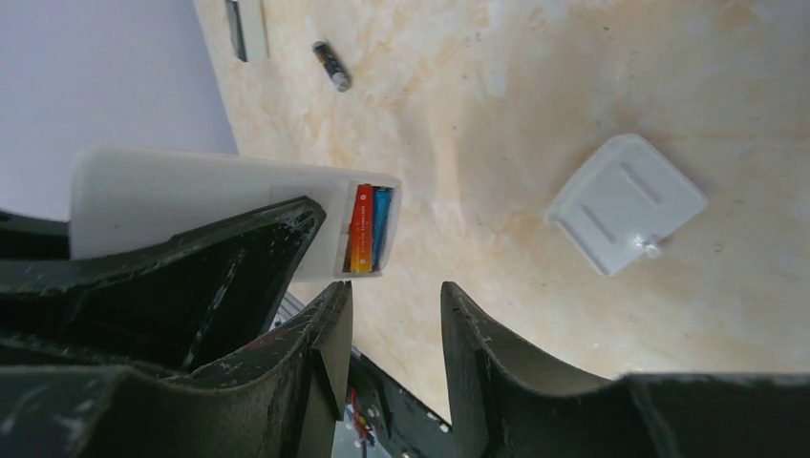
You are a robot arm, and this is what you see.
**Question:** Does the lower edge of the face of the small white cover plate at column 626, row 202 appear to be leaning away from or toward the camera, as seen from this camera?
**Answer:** Away.

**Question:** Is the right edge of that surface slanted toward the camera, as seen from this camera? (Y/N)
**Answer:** Y

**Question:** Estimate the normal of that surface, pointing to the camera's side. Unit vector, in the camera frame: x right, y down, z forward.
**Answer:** x=-0.82, y=0.30, z=-0.49

